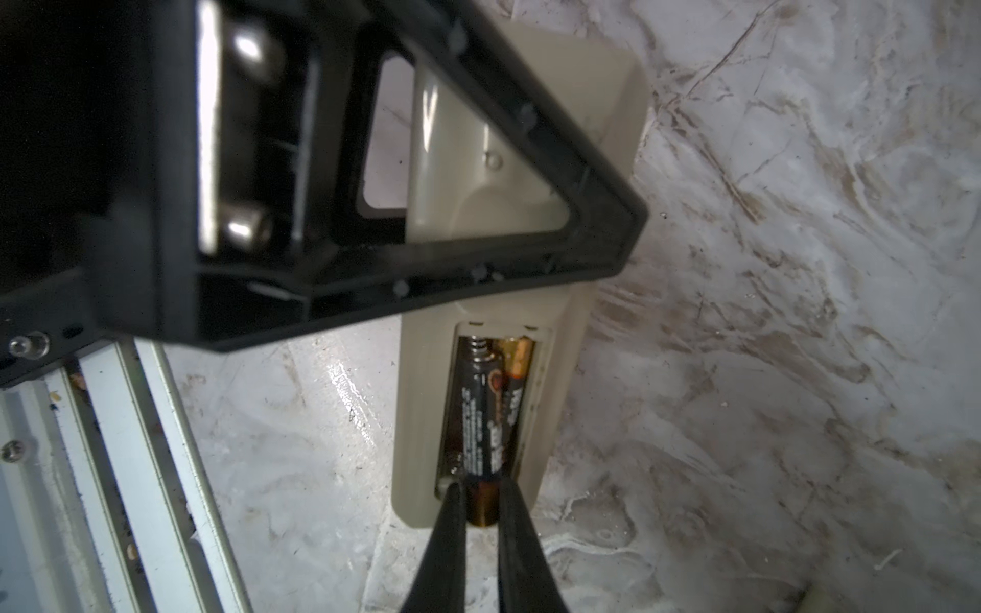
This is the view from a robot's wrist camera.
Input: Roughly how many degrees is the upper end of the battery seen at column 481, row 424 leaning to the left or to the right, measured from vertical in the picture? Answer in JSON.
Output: {"direction": "left", "degrees": 1}
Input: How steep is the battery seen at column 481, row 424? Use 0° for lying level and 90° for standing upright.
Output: 19 degrees.
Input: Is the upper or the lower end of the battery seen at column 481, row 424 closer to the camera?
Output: Upper.
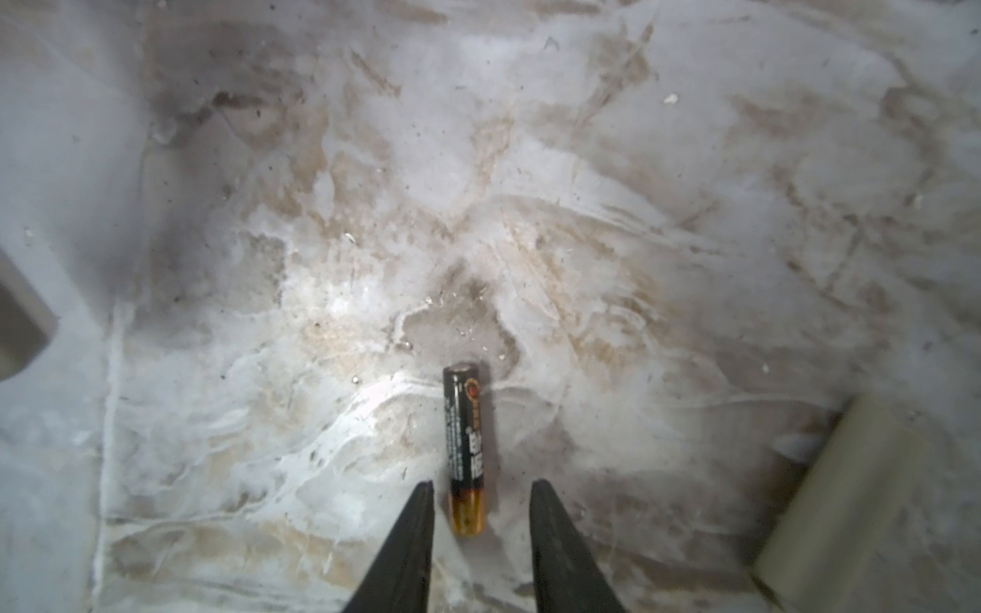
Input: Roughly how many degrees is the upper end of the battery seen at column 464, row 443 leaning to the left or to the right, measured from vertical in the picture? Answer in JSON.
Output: {"direction": "left", "degrees": 2}
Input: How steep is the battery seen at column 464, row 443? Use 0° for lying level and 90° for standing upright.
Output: 2 degrees.
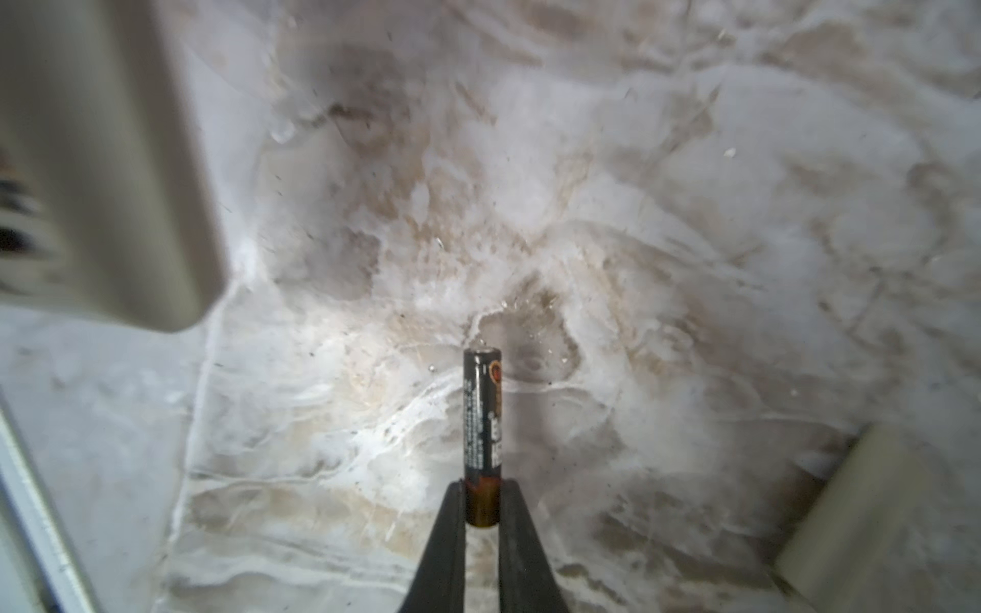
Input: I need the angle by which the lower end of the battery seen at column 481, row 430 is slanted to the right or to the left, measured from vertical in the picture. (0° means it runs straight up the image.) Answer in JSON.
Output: {"direction": "left", "degrees": 1}
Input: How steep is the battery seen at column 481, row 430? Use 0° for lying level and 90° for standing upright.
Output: 5 degrees.
